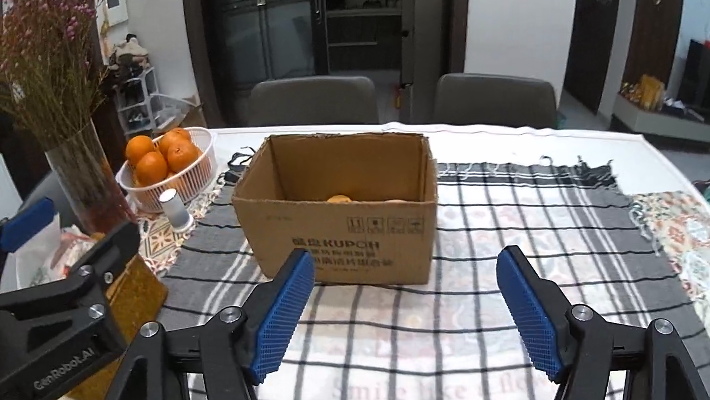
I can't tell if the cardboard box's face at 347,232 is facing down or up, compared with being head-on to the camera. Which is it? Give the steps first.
Normal (right, down, forward): x=-0.12, y=0.65, z=-0.75
Result: Down

